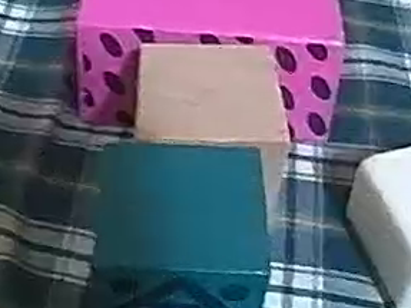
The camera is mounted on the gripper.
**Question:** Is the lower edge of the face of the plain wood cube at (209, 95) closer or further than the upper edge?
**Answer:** closer

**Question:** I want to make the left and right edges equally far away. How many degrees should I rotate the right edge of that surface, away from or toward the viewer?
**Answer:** turn it 8 deg toward the viewer

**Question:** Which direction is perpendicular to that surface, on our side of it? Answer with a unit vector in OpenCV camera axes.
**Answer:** (0.09, -0.72, -0.68)

